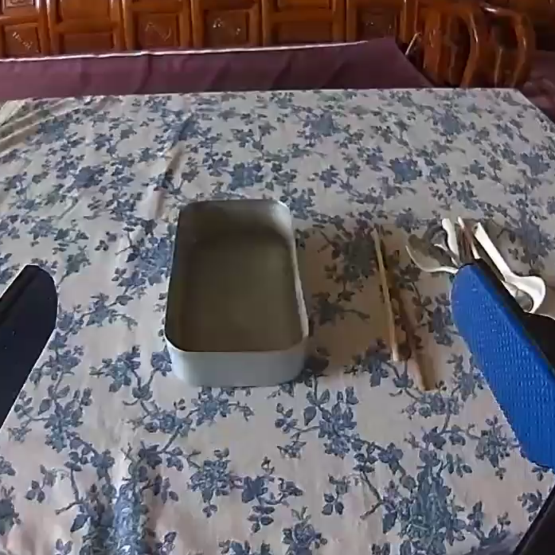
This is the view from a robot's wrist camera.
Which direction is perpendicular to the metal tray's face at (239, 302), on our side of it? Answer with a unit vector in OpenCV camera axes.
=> x=0.02, y=-0.69, z=-0.72
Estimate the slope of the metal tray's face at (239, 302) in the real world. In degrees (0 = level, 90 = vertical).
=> 1 deg.
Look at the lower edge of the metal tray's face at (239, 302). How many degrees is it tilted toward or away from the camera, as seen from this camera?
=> 41 deg toward the camera.
